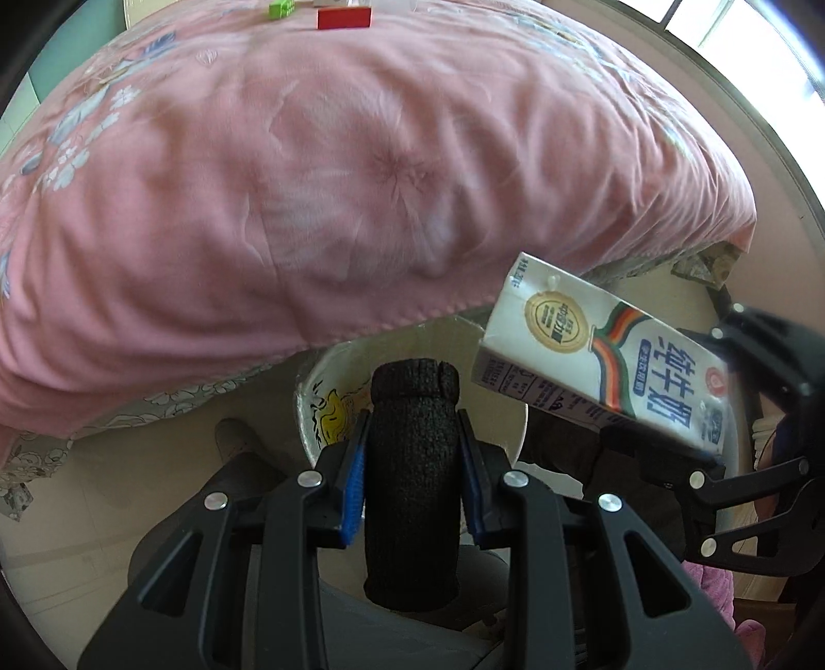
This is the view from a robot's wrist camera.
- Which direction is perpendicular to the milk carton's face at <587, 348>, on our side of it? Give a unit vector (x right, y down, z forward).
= (-0.05, -0.42, -0.91)
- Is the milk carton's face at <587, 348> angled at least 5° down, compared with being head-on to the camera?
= no
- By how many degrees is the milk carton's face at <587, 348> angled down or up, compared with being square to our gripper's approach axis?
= up by 39°
